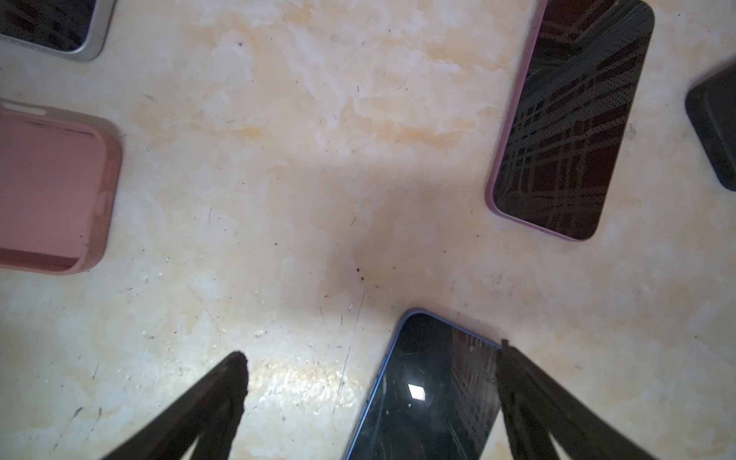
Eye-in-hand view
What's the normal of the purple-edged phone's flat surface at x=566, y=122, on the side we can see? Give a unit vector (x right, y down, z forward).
(0.06, -0.01, -1.00)
